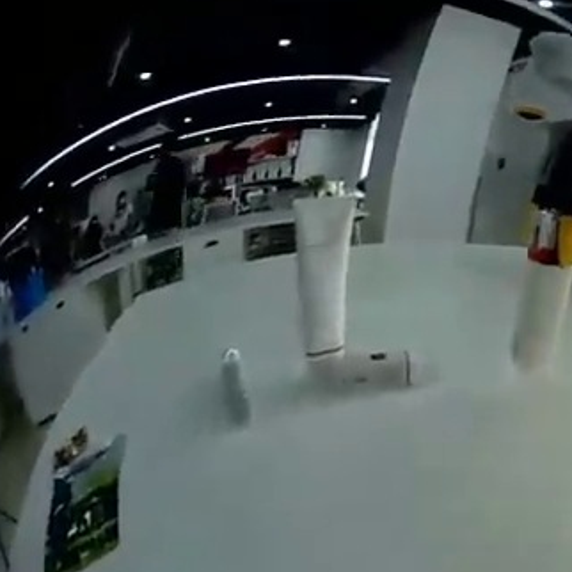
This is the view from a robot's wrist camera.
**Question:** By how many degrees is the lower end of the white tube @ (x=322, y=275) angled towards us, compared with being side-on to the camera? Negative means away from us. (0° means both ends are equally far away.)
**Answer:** -13

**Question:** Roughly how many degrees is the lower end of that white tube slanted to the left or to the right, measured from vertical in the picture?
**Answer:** To the left by 1°

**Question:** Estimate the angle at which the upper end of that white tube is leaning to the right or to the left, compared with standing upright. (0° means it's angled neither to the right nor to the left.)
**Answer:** 0°

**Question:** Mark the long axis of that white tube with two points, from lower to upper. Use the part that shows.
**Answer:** (x=324, y=355) and (x=327, y=196)

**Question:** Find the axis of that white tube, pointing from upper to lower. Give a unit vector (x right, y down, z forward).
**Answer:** [0.09, 0.97, 0.23]

